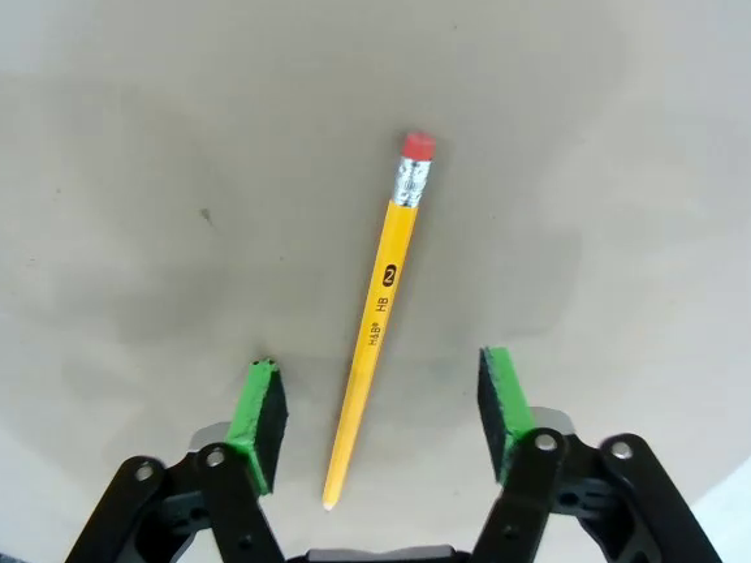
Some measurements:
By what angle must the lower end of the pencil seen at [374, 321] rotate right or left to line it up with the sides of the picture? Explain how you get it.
Ends: lower [327, 510]; upper [420, 133]
Result: turn it right by 14°
